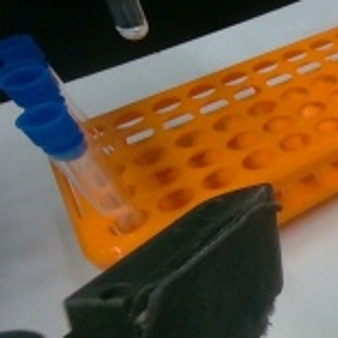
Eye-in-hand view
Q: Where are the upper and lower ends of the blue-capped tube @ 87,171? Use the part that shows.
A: 32,106 and 135,229
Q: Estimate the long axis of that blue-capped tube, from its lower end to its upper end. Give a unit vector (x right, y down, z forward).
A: (-0.33, -0.63, -0.71)
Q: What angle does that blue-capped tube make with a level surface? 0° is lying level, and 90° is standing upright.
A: 81 deg
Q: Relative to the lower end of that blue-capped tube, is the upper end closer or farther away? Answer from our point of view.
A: closer
